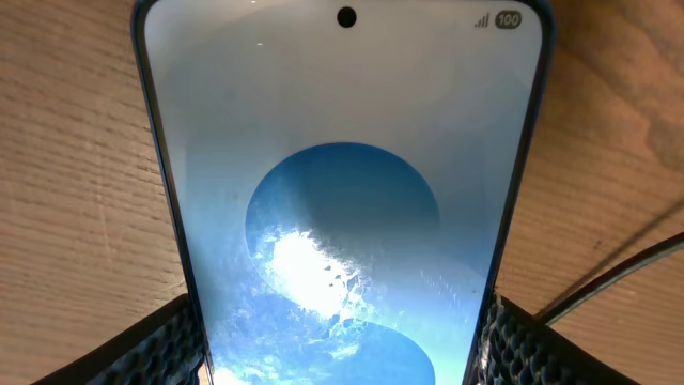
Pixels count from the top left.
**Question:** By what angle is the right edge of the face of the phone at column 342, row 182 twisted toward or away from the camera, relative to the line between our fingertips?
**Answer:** Away from the camera by 1 deg.

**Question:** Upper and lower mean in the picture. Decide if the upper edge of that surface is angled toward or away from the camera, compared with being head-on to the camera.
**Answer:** Toward the camera.

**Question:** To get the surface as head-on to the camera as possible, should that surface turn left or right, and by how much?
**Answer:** Turn it left by 1 deg.

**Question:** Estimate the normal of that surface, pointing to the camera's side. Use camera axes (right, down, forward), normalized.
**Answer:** x=0.01, y=0.36, z=-0.93

